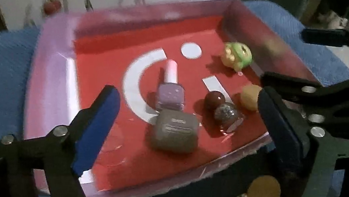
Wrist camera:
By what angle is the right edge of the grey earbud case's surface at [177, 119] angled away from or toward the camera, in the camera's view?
Away by 8°
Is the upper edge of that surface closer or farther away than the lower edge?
Farther away
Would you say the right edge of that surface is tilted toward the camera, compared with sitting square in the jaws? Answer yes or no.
No
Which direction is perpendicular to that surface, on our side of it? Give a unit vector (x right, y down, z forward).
(0.11, -0.55, -0.82)
